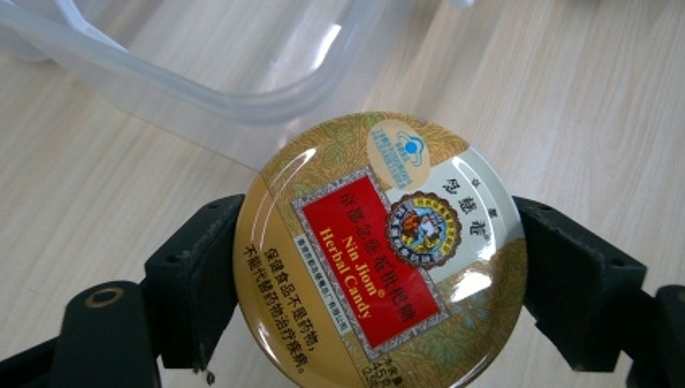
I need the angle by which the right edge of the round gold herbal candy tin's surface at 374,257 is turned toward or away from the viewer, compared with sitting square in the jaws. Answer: 0 degrees
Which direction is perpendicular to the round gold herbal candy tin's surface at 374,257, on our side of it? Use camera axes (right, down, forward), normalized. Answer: x=-0.01, y=-0.16, z=-0.99
